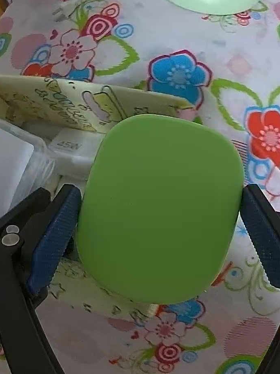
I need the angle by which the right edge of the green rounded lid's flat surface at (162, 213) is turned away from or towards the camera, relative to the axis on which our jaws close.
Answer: Towards the camera by 2°.
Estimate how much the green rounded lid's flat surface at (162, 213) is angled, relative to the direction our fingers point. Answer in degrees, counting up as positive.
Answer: 31
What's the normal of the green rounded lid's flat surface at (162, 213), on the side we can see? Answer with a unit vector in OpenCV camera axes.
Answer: [-0.11, -0.03, -0.99]
